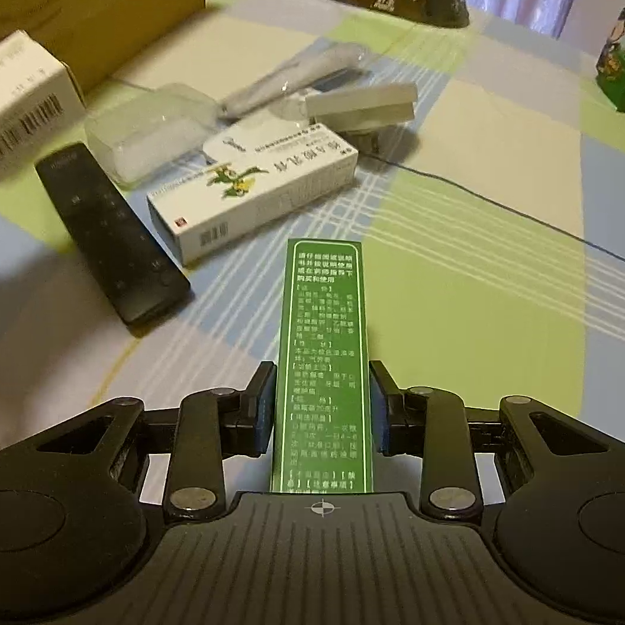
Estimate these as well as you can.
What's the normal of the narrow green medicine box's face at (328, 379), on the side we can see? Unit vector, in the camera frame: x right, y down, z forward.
(0.01, -0.50, -0.87)

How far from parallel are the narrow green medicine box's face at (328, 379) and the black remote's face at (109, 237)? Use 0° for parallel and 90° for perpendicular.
4 degrees

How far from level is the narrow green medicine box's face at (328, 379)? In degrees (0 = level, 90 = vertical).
5 degrees

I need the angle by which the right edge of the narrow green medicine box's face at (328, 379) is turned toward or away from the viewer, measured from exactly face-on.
away from the viewer by 2 degrees

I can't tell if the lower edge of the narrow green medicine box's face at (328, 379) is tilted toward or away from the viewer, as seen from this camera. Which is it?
toward the viewer

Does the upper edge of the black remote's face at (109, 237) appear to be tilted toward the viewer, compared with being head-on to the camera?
no

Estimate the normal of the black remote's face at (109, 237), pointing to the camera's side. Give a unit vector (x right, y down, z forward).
(0.08, -0.49, -0.87)

